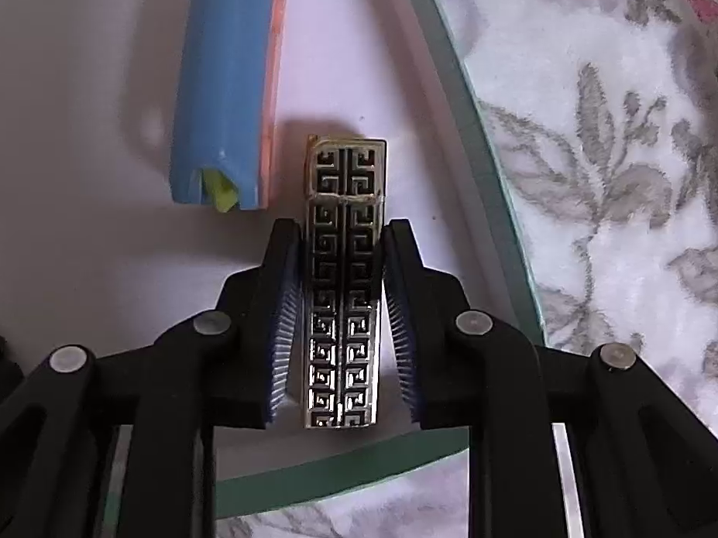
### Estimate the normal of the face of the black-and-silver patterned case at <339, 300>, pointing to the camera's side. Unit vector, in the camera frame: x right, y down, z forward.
[0.08, 0.15, -0.99]

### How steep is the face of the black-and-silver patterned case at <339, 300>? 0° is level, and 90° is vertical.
3°

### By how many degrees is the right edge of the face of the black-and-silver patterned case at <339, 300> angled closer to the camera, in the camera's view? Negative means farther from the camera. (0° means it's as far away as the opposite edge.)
-3

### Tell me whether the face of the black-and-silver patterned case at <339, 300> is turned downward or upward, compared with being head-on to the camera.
down

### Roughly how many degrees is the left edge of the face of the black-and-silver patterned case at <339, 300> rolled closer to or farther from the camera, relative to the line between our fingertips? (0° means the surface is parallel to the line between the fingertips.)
2° closer

